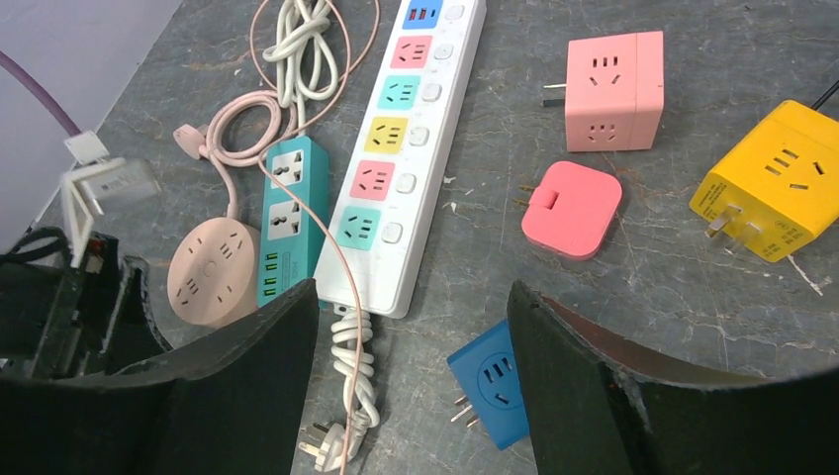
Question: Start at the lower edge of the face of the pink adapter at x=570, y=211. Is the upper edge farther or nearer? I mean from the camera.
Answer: farther

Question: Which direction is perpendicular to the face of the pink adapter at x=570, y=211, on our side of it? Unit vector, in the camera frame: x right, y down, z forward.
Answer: (-0.36, -0.32, -0.88)

